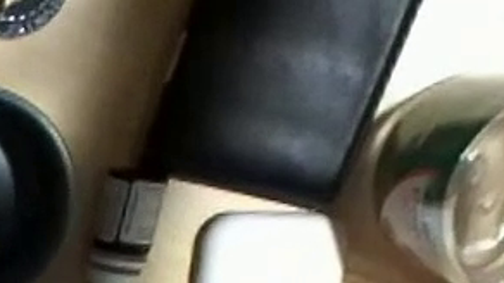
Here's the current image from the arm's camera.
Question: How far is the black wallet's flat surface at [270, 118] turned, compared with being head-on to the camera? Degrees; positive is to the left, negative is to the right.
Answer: -7

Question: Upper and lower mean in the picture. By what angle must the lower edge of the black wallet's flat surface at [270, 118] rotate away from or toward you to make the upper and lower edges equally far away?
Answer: turn it 8 deg toward me

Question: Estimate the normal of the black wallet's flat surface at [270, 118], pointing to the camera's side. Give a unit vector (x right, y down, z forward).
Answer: [0.11, 0.14, -0.98]

